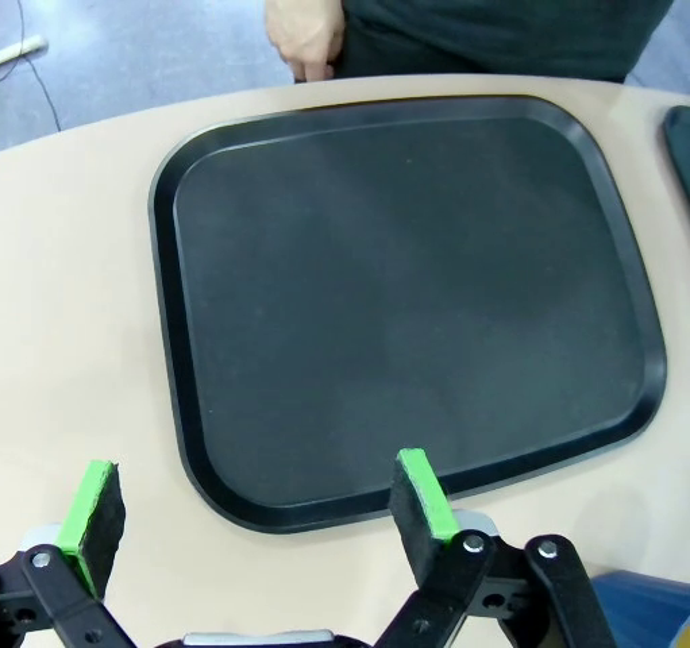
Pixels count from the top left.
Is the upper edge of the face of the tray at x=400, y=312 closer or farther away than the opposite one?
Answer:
Farther away.
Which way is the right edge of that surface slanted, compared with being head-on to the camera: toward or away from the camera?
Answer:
Away from the camera.
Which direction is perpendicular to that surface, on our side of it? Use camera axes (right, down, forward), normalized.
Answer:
(0.12, -0.20, -0.97)
